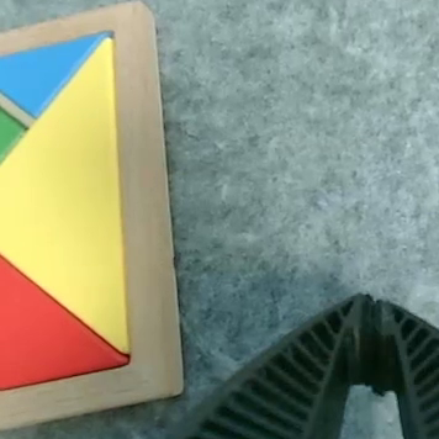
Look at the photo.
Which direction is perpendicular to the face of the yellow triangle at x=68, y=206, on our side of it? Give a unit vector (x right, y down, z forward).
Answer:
[-0.37, -0.26, -0.89]
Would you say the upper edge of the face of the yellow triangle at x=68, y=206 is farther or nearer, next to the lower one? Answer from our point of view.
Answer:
Farther
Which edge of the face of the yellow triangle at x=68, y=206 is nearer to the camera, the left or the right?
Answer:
The right edge
